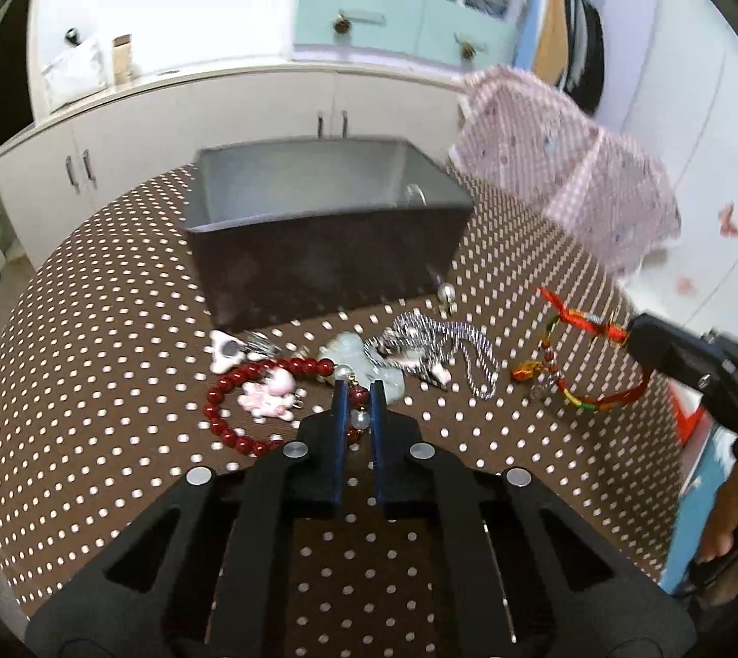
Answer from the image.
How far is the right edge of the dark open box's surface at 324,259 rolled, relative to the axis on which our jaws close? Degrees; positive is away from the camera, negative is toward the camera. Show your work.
Normal (right, down, forward): [0.35, 0.78, -0.52]
Line between the fingertips: [1.00, 0.00, 0.05]
Result: 19

